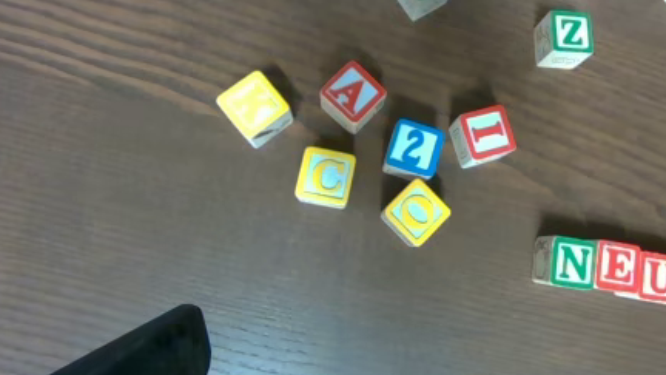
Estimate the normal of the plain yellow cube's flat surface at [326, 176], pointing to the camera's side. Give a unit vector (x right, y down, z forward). [-0.01, -0.12, -0.99]
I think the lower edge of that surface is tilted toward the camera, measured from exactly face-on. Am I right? yep
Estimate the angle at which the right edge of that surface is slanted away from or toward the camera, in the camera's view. 1° toward the camera
